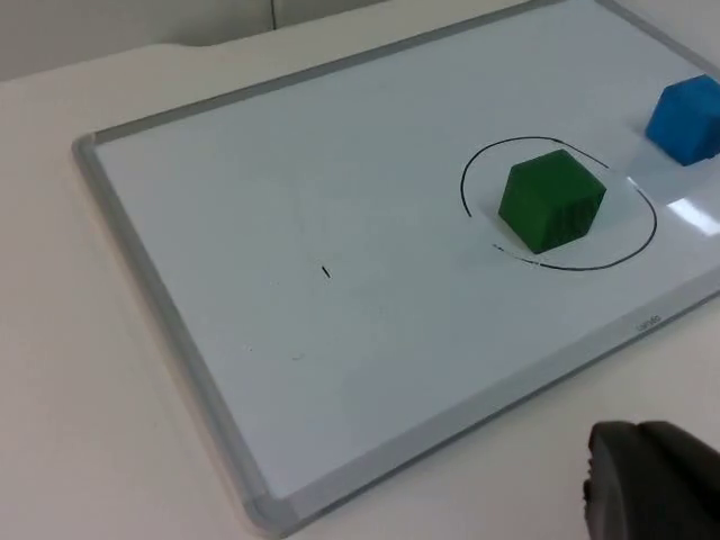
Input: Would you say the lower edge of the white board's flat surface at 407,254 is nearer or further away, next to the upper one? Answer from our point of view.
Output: Nearer
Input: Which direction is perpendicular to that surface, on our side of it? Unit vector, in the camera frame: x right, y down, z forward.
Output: x=0.01, y=-0.66, z=-0.75
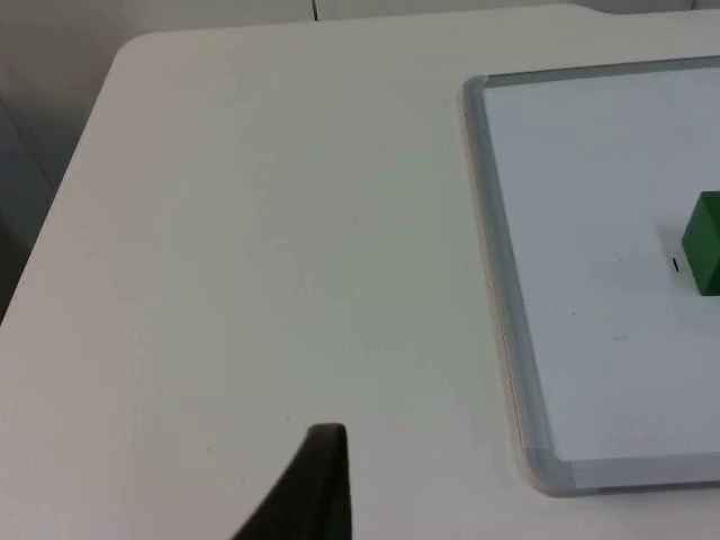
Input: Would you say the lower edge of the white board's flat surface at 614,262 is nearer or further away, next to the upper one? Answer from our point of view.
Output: Nearer
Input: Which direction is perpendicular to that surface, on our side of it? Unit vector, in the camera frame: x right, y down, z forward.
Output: x=-0.10, y=-0.65, z=-0.76
